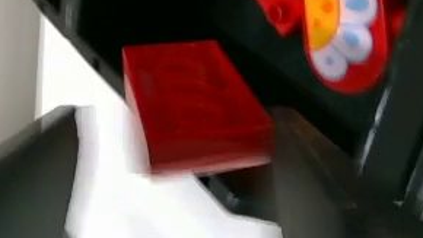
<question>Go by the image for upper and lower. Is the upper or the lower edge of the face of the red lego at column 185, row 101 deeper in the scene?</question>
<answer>Upper</answer>
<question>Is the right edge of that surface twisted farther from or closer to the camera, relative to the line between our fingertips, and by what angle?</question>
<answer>Closer by 2°</answer>
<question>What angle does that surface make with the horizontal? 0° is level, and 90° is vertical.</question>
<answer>82°</answer>
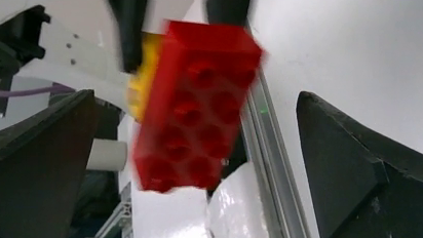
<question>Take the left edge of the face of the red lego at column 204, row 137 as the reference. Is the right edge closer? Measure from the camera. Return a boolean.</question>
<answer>False</answer>
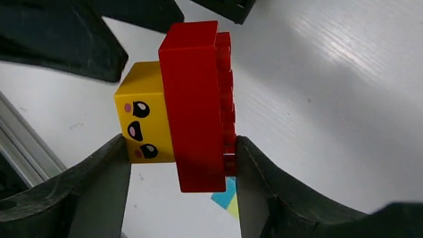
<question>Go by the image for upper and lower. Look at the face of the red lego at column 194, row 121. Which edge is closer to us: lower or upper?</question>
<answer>Upper</answer>
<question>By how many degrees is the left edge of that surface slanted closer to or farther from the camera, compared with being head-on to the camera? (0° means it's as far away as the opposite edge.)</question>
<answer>Farther by 7°</answer>
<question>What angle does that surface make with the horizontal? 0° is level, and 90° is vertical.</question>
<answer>32°</answer>
